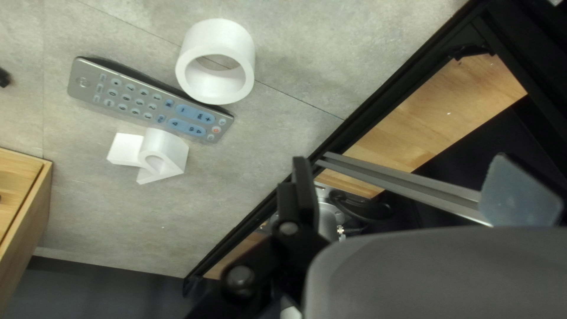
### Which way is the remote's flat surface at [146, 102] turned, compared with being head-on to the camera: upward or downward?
down

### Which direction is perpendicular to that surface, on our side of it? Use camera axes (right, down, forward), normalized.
(0.11, 0.78, -0.62)

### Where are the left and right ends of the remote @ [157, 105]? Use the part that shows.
[70, 70] and [228, 134]

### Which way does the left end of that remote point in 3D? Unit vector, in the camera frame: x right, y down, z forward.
(-0.79, -0.32, -0.52)

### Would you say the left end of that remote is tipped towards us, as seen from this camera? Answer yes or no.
yes

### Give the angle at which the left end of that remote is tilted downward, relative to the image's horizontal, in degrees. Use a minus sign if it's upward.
-22

